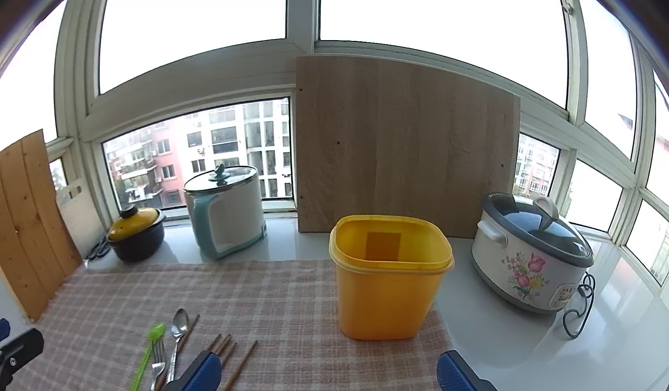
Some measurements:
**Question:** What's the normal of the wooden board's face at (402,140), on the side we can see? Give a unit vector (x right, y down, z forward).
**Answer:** (0.02, 0.21, -0.98)

